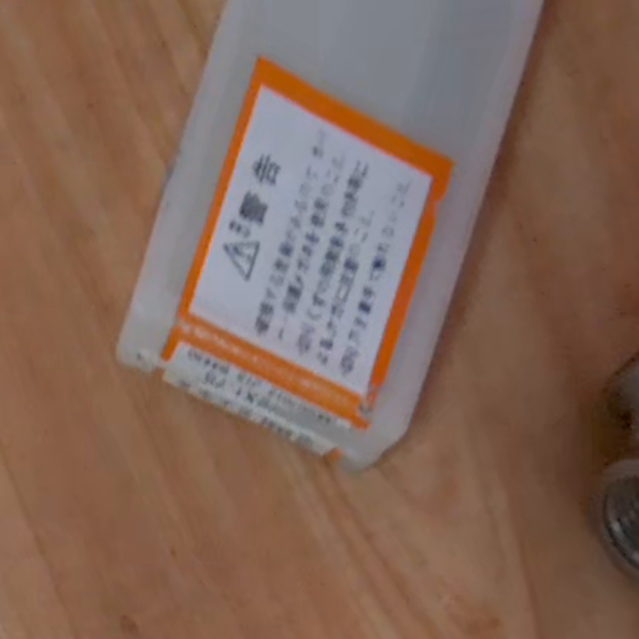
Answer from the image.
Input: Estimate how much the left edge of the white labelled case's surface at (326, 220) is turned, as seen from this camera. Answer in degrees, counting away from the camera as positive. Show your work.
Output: Normal (right, down, forward): (0.34, -0.40, -0.85)
Result: -22
